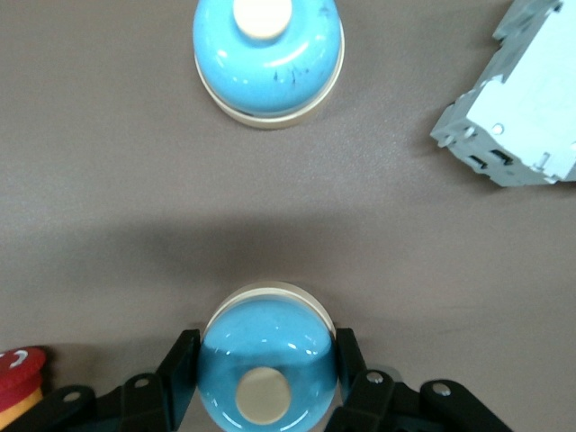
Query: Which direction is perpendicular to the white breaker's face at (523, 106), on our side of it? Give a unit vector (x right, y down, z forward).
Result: [-0.02, 0.04, -1.00]
